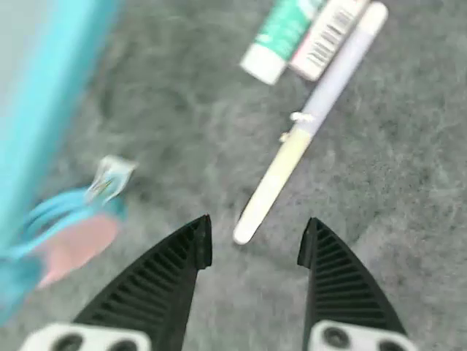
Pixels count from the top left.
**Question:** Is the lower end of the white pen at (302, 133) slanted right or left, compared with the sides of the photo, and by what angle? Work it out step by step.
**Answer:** Ends: lower (236, 242); upper (381, 3)
Result: left by 31 degrees

